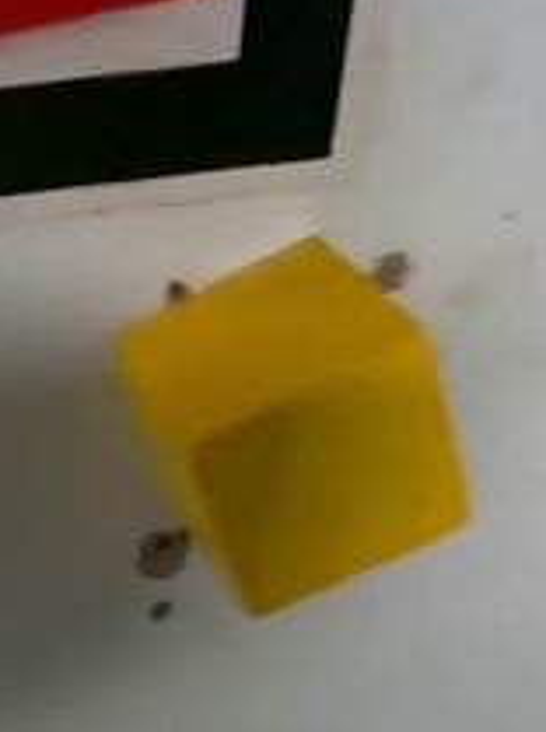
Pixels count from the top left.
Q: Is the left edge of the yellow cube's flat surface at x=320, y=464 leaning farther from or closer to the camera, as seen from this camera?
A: Closer
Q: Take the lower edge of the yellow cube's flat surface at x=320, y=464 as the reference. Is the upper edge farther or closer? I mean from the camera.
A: Closer
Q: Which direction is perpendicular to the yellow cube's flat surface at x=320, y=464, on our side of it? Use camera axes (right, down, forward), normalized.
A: (0.33, 0.38, -0.87)
